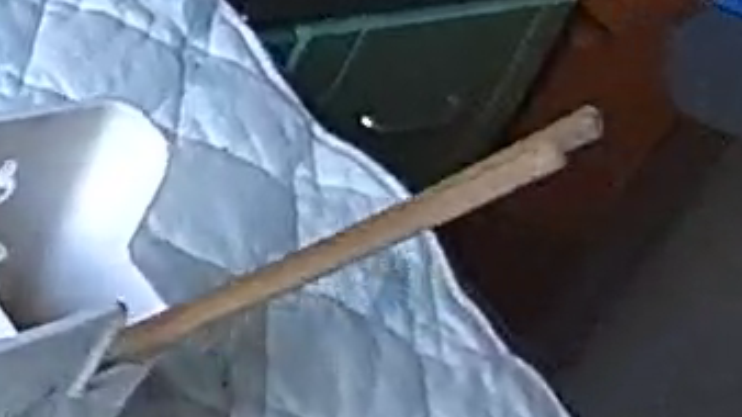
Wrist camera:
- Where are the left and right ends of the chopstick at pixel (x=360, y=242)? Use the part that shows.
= (x=109, y=352) and (x=603, y=120)
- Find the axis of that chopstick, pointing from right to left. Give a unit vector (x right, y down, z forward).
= [-0.86, 0.38, 0.35]
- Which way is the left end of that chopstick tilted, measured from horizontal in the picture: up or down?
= Down.
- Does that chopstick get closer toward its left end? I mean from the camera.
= No.
